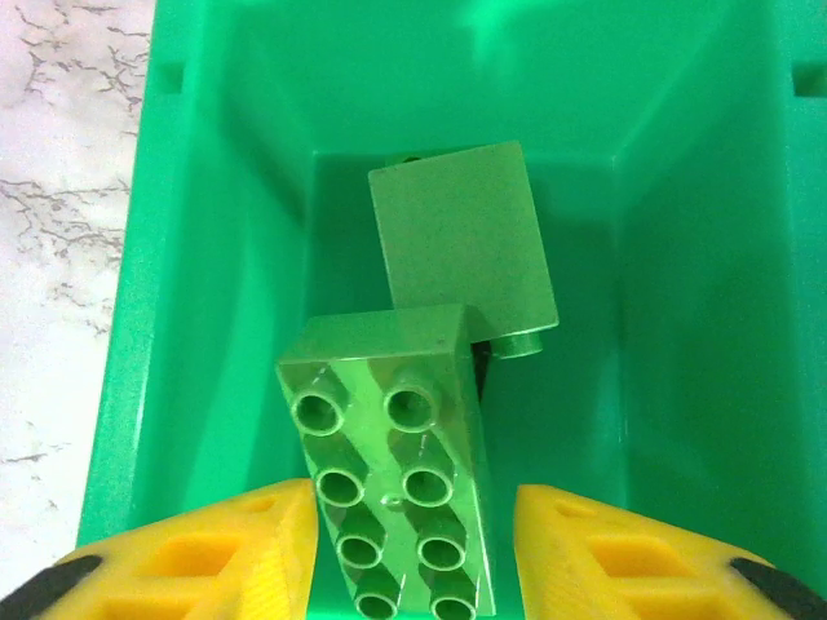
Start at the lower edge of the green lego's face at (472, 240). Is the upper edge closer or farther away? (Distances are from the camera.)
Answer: farther away
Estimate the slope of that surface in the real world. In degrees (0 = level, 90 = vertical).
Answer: 1 degree
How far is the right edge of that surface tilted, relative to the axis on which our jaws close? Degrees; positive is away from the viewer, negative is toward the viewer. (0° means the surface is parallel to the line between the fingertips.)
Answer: -4
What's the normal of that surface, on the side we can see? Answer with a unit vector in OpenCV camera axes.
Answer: [-0.07, -0.15, -0.99]
